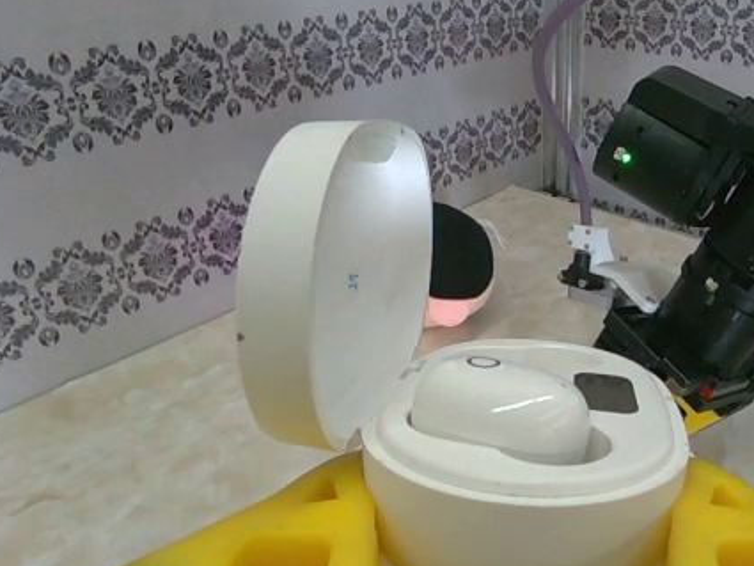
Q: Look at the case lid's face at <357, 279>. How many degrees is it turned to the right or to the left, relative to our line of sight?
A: 70° right
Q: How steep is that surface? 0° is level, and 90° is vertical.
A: 87°
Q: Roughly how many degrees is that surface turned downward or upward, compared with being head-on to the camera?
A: 0°
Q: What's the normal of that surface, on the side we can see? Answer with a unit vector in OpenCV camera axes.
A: x=0.95, y=0.00, z=-0.31
